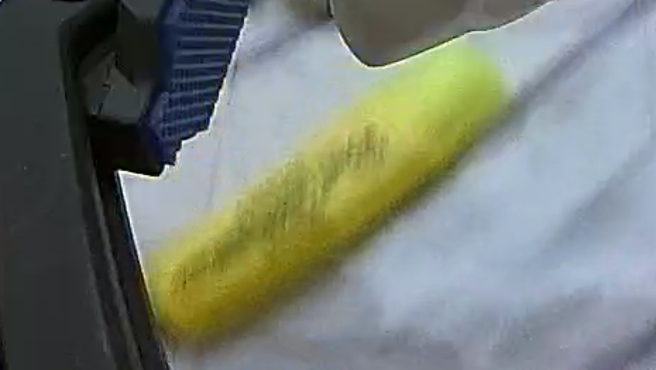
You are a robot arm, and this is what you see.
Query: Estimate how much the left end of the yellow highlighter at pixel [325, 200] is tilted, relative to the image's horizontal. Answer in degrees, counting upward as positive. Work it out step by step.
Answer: Ends: left [154, 326]; right [489, 59]
Result: -39
